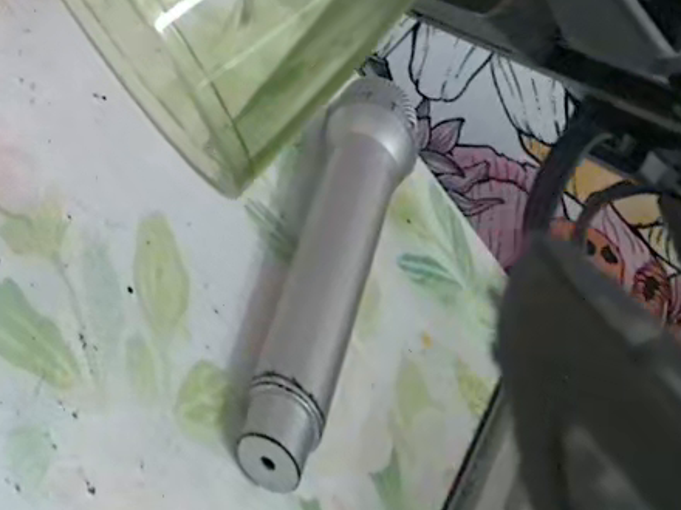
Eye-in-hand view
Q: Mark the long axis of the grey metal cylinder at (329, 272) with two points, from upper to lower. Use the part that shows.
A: (392, 81) and (258, 483)
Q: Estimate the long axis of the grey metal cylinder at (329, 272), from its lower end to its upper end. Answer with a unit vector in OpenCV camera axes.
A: [0.28, -0.65, 0.70]
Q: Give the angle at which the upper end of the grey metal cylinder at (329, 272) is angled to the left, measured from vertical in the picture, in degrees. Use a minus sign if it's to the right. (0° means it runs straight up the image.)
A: -18
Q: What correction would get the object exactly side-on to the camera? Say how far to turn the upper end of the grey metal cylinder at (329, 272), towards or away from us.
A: Turn it towards us by 45°.
